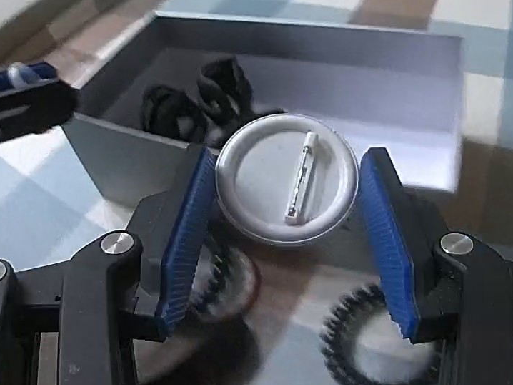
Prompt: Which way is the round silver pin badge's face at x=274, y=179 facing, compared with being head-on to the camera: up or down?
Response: up

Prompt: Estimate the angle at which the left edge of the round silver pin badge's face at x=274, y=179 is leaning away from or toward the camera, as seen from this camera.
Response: 4 degrees away

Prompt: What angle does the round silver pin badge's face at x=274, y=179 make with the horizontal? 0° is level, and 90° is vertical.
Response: 19 degrees

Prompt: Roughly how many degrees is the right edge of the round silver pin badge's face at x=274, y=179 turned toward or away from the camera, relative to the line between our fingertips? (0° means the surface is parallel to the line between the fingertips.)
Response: 3 degrees toward

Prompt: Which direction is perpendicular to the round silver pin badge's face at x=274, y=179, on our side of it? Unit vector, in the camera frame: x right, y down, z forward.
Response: x=-0.11, y=-0.34, z=-0.94

